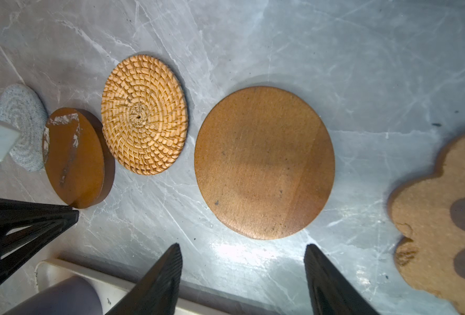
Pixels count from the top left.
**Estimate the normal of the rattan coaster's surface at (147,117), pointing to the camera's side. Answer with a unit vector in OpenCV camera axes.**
[-0.38, 0.13, -0.92]

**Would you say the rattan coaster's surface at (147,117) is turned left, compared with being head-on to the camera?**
Yes

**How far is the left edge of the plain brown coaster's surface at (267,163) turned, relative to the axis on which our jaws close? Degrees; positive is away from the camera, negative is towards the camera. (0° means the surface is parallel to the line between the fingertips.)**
17

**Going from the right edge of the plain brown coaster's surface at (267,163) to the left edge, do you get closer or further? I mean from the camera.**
Further

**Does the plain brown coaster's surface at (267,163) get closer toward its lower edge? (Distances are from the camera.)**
No

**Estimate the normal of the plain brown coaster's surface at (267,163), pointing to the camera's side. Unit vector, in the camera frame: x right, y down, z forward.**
[-0.37, 0.15, -0.92]

